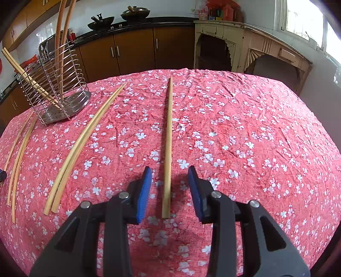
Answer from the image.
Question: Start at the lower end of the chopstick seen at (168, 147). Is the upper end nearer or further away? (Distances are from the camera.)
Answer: Further away.

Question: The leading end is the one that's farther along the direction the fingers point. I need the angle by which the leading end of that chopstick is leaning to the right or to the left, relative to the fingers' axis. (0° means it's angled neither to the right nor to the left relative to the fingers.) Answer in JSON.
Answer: {"direction": "right", "degrees": 1}

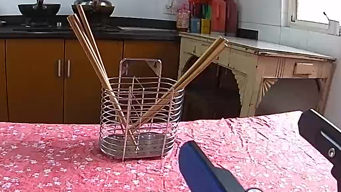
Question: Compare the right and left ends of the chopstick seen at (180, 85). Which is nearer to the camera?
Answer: Right.

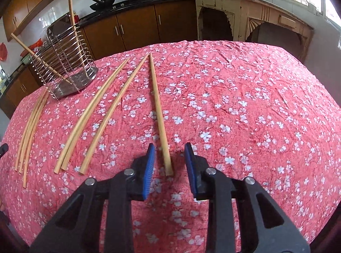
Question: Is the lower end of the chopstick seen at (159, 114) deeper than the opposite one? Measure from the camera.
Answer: Nope.

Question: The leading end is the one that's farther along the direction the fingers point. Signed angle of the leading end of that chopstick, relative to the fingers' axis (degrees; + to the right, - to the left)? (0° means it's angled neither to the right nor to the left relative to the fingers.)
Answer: -12

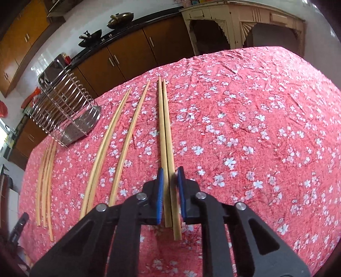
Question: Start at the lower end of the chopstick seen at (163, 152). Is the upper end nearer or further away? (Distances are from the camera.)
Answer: Further away.

